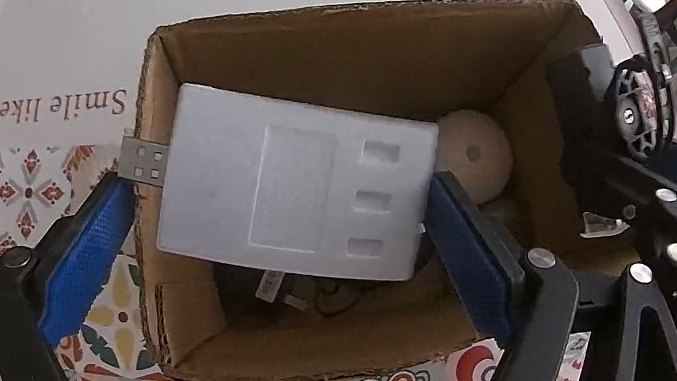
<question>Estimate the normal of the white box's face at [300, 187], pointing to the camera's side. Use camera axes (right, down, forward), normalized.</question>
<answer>(0.21, 0.17, -0.96)</answer>
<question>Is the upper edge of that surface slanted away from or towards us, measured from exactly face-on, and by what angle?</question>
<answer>9 degrees towards</answer>
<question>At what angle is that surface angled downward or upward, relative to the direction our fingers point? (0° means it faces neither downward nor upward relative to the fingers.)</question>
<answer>23 degrees up</answer>
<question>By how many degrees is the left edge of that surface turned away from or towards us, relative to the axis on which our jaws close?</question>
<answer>3 degrees towards</answer>
